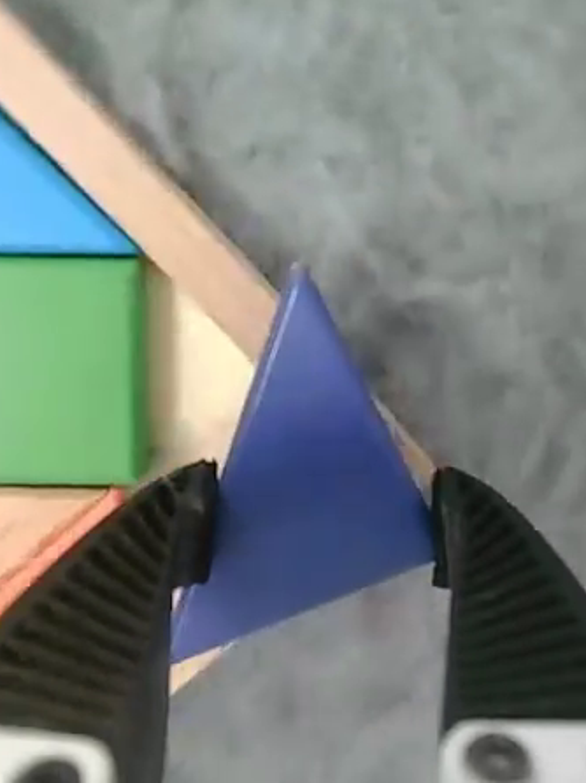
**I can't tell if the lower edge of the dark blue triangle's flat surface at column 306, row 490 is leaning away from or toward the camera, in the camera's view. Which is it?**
Away.

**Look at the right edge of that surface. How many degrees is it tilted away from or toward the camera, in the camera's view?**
Away by 4°.

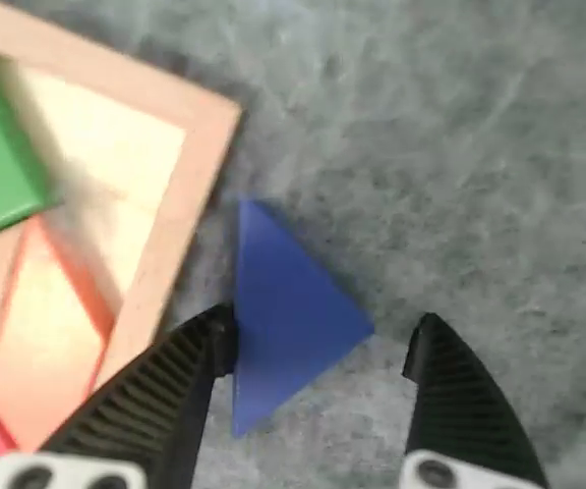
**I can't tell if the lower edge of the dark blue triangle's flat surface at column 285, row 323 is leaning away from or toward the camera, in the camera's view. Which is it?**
Away.

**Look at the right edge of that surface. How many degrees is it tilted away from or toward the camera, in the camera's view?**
Away by 1°.

